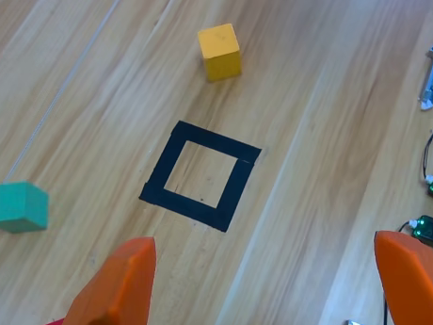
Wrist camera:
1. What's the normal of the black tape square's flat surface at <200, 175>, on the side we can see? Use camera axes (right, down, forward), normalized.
x=-0.12, y=-0.43, z=-0.89
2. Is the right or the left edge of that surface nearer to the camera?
Right
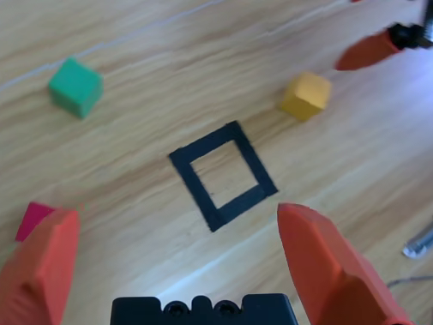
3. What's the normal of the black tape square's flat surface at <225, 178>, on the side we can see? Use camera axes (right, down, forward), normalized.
x=0.35, y=-0.28, z=-0.90
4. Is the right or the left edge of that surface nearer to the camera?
Left
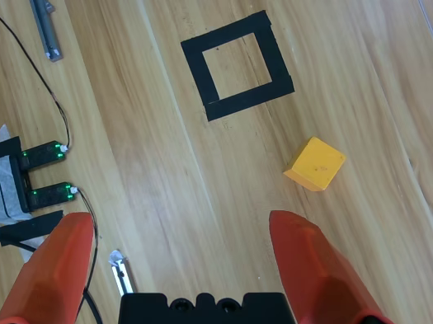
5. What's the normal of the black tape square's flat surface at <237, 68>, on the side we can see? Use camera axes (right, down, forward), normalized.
x=0.01, y=-0.15, z=-0.99
